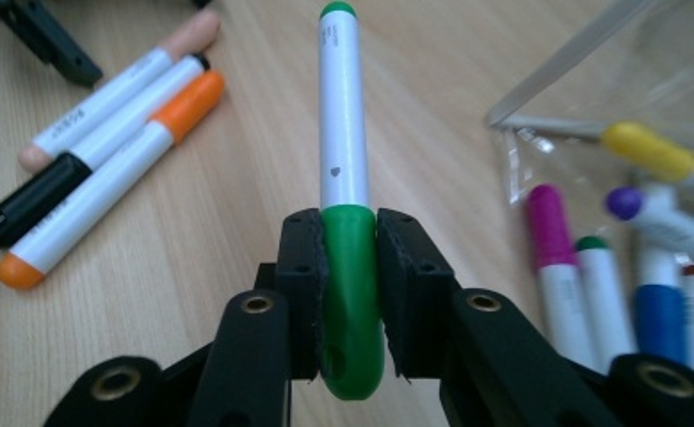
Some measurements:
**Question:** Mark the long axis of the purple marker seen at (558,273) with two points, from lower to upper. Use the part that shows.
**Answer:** (574,370) and (542,185)

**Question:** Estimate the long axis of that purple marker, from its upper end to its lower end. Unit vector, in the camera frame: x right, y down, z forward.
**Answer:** (-0.10, 0.86, -0.50)

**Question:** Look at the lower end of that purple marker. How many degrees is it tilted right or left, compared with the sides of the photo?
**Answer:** 10 degrees right

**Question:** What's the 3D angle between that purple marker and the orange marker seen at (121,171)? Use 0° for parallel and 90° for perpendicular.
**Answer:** 20 degrees

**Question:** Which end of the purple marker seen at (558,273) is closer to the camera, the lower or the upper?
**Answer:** lower

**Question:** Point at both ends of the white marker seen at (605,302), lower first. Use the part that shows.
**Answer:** (622,373) and (590,236)

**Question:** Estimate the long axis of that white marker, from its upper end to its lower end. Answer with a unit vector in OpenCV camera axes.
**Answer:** (-0.13, 0.84, -0.53)

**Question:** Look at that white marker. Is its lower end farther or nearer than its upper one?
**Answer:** nearer

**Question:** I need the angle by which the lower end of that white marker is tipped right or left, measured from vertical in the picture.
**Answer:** 13 degrees right

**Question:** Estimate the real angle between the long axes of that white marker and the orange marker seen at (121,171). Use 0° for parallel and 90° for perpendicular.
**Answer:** 18 degrees

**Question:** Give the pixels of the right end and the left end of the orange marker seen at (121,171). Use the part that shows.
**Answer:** (220,76) and (4,284)

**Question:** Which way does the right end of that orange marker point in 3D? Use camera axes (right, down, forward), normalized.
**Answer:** (0.43, -0.74, 0.52)

